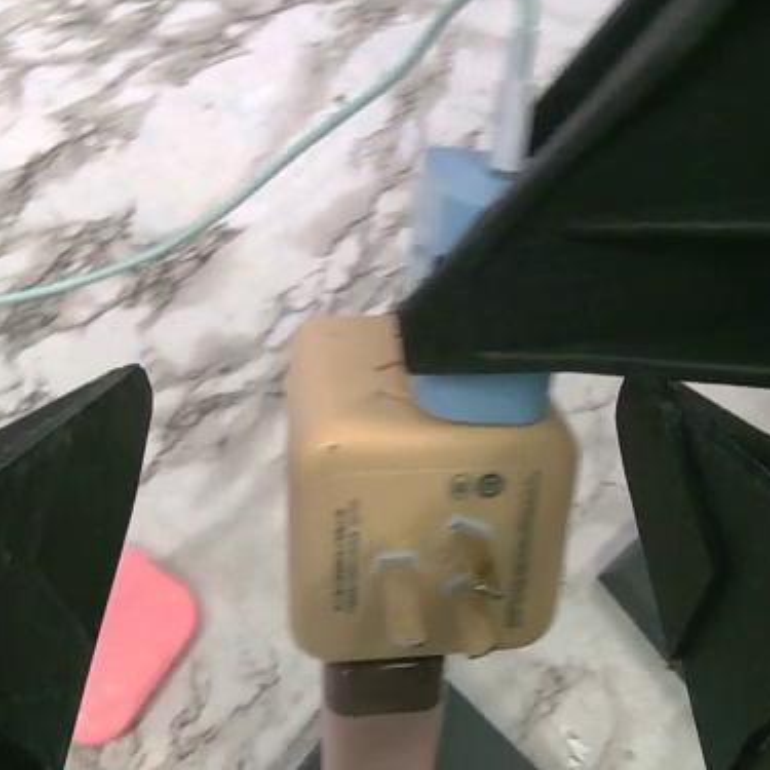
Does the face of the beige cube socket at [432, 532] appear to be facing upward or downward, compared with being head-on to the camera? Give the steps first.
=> Normal (right, down, forward): (0.10, 0.42, -0.90)
Result: downward
